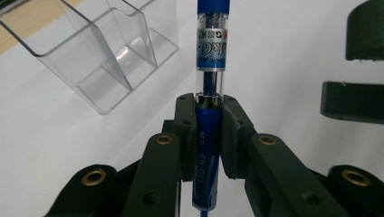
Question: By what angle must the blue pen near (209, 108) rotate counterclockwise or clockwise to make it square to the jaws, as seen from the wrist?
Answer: Turn it CCW by 1 degree

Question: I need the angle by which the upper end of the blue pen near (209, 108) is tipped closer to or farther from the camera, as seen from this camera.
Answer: Closer by 10 degrees

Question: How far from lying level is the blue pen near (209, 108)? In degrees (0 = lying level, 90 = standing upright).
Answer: 32 degrees

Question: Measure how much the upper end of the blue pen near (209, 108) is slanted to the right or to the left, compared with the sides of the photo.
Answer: Right by 2 degrees

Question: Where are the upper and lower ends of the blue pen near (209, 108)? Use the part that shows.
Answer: (213, 0) and (205, 216)

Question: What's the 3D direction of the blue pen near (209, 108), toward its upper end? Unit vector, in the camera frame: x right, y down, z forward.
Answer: [0.03, -0.99, -0.13]

